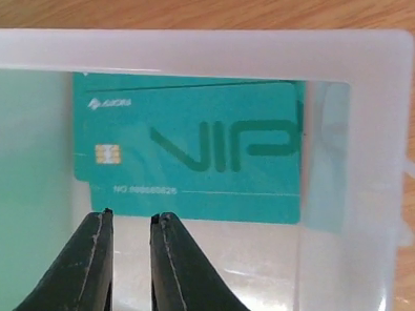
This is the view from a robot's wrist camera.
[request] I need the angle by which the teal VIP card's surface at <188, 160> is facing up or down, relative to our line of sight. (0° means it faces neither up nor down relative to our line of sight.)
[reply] down by 17°
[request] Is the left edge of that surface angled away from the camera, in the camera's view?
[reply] yes
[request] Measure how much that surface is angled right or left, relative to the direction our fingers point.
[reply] left by 16°
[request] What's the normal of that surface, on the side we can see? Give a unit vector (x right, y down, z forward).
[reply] [-0.09, 0.29, -0.95]
